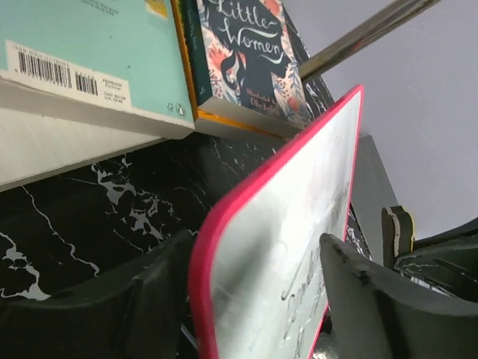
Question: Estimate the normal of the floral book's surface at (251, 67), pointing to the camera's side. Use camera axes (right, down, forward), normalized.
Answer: [0.68, -0.33, -0.66]

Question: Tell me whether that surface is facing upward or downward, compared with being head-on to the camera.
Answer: Up

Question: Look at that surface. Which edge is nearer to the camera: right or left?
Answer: Left

